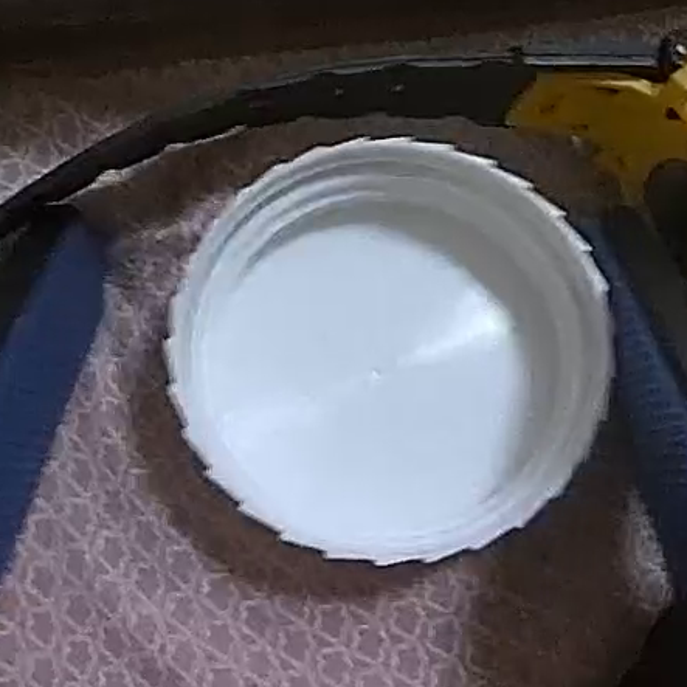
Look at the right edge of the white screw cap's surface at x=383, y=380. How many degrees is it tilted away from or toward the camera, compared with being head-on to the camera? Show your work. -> Normal (right, down, forward): x=0.04, y=-0.15, z=-0.99
Result: 5° away
